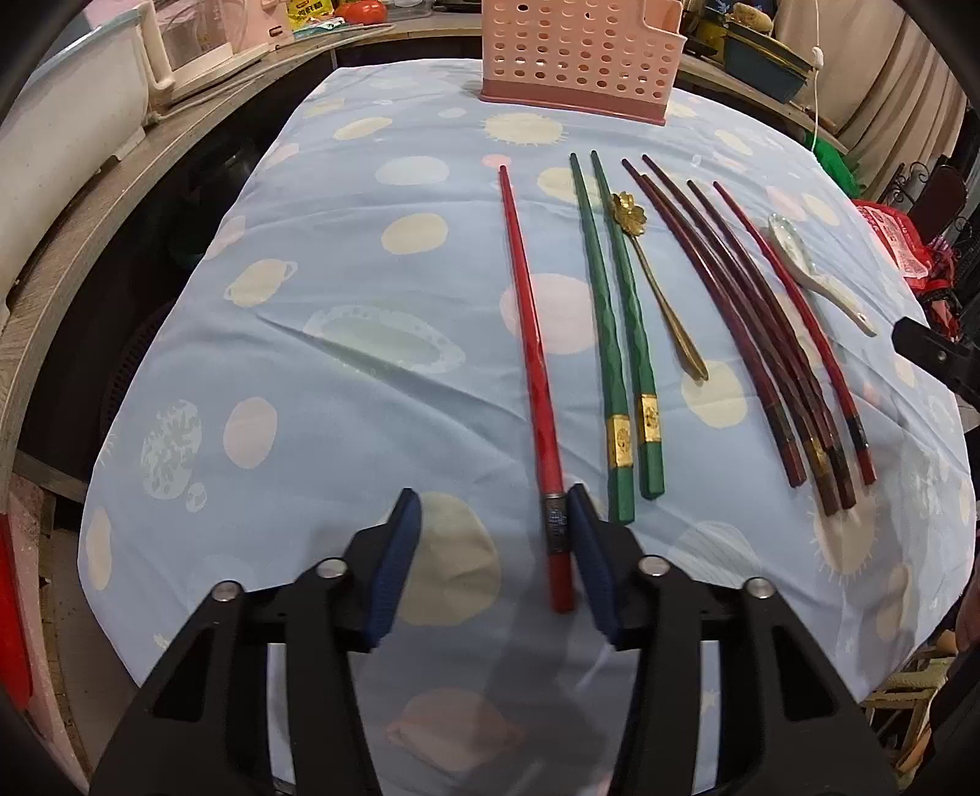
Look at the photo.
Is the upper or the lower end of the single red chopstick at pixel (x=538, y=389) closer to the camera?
The lower end.

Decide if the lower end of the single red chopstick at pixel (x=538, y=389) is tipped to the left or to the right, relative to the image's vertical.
To the right.

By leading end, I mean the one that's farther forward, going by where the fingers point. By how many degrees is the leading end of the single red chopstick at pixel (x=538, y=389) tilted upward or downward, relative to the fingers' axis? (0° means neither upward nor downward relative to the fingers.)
49 degrees upward.

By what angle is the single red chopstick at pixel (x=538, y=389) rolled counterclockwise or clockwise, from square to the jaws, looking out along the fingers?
5 degrees counterclockwise.

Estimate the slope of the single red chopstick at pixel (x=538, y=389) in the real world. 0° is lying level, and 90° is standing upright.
0 degrees.

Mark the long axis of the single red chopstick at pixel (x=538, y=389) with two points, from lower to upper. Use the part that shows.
(x=564, y=614) and (x=501, y=165)

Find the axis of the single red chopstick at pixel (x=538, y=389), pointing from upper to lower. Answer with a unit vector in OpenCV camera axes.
x=0.07, y=0.90, z=-0.43

